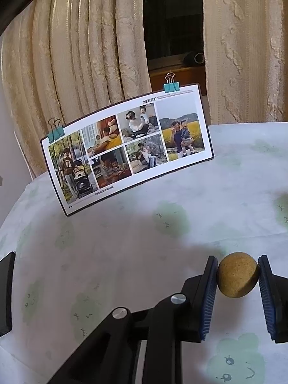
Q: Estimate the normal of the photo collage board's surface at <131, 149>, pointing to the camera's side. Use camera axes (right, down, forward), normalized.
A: (0.06, 0.25, -0.97)
